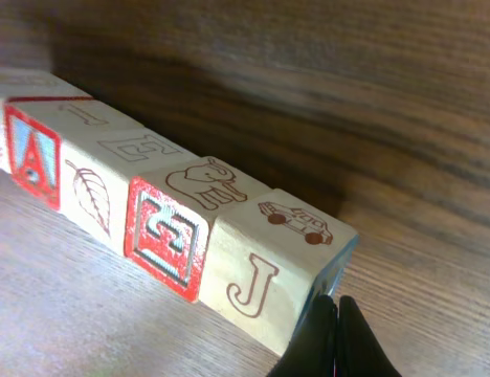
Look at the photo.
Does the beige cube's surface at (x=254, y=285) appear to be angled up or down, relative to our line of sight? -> Down.
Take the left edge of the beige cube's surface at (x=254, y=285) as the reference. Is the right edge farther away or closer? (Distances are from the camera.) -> Closer.
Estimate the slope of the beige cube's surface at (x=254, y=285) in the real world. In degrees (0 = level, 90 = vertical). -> 4 degrees.
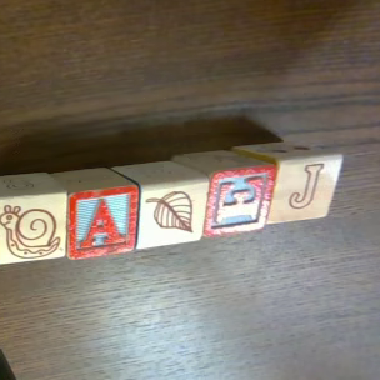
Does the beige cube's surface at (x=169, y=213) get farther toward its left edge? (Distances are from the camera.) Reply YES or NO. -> NO
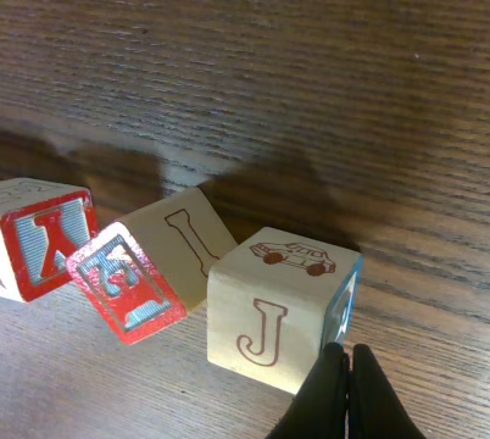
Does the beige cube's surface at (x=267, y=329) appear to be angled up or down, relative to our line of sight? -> Down.
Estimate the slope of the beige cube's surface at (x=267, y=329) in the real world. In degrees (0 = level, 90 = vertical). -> 2 degrees.
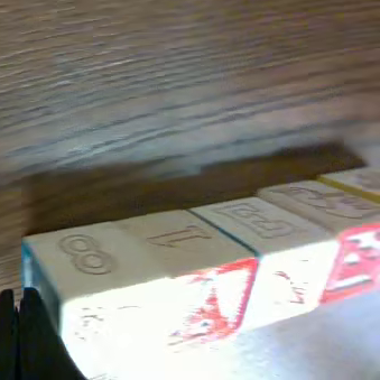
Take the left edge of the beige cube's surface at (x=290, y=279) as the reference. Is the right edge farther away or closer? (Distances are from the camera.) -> Farther away.
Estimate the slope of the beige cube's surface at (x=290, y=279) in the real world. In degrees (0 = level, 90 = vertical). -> 4 degrees.
